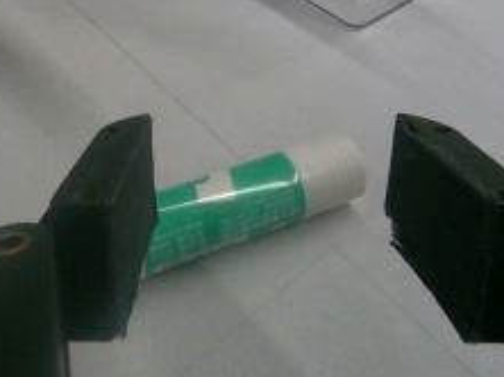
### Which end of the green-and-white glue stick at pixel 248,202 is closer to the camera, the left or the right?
left

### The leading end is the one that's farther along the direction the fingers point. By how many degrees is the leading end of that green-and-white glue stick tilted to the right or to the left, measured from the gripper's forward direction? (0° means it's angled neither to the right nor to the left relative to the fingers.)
67 degrees right

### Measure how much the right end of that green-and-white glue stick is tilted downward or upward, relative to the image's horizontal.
21 degrees up

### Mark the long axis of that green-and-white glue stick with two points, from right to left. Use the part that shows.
362,158 and 133,246

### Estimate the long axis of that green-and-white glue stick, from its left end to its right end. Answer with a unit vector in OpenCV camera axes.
x=0.89, y=-0.33, z=0.32

